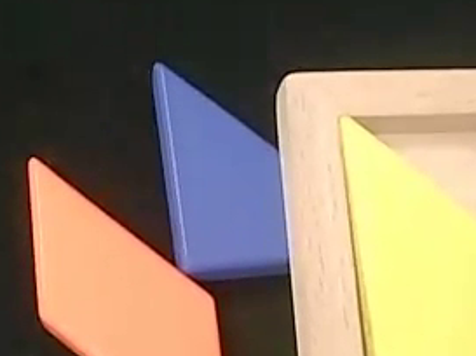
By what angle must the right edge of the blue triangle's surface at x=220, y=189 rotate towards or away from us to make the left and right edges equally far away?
Turn it towards us by 7°
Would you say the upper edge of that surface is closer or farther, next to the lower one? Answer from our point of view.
Farther
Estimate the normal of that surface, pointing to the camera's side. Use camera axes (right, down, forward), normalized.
[0.13, -0.44, -0.89]
